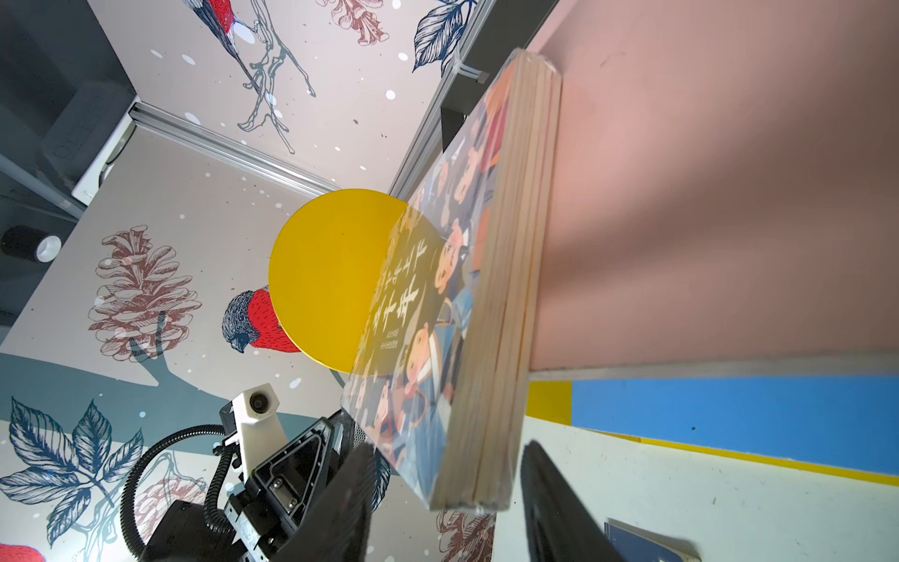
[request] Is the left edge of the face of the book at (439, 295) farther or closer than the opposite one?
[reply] farther
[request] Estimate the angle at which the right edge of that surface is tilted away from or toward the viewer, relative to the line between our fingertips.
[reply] 63° toward the viewer
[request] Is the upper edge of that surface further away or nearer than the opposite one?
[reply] further away
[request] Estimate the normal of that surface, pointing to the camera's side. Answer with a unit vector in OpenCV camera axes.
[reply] [-0.88, -0.32, -0.34]
